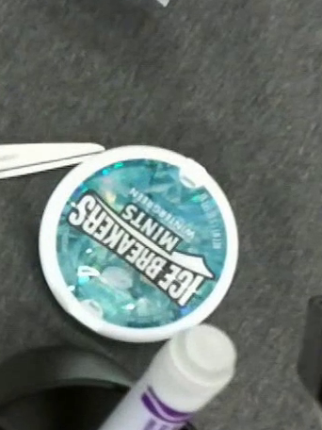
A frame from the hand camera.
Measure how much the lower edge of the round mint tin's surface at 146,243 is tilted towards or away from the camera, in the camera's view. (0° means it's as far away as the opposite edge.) Towards by 1°.
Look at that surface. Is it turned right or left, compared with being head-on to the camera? Right.
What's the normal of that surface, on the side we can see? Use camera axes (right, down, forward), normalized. x=0.19, y=-0.05, z=-0.98
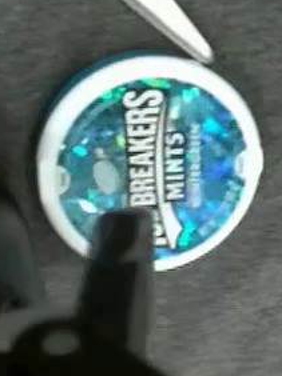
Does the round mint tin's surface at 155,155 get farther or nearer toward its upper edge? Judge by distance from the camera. Nearer.
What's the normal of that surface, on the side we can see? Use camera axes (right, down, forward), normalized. x=0.17, y=0.35, z=-0.92
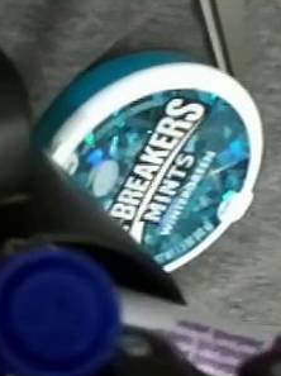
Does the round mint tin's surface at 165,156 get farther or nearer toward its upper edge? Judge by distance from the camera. Nearer.
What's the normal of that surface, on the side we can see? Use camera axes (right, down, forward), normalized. x=0.49, y=0.46, z=-0.74
